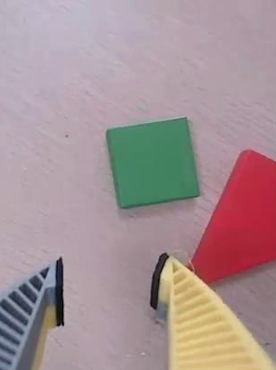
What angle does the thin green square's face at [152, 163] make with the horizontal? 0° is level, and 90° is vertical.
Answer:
1°
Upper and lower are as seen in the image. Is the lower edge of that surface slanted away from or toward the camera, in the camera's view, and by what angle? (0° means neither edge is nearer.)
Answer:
toward the camera by 6°
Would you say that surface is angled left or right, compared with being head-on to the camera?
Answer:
right
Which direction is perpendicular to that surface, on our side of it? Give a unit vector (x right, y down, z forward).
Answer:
x=0.15, y=-0.05, z=-0.99
